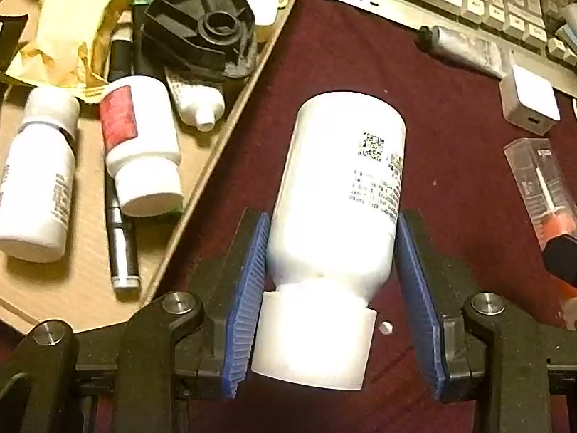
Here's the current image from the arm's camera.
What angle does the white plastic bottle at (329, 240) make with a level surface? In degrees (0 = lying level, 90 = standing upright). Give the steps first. Ends: lower (301, 386); upper (355, 92)
Axis, upper to lower (right, down, forward): [-0.21, 0.94, -0.29]
Up: [0.26, -0.38, -0.89]
Result: 9°
